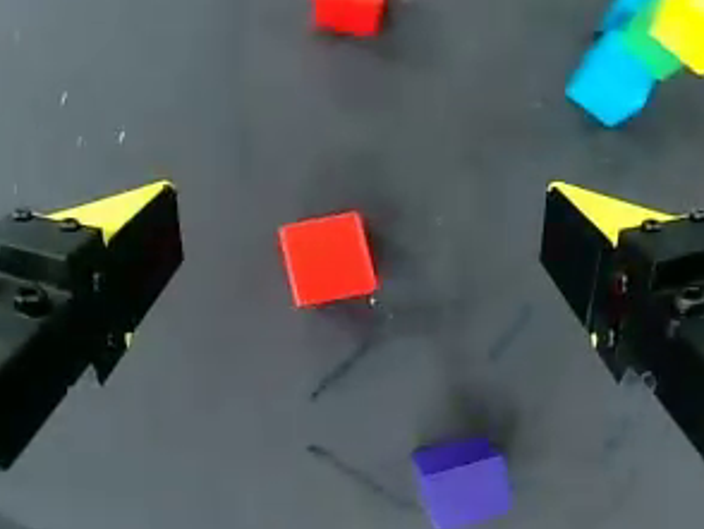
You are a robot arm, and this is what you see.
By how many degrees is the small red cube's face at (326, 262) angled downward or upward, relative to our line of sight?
1° up
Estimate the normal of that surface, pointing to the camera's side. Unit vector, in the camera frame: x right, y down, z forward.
(0.03, -0.01, -1.00)
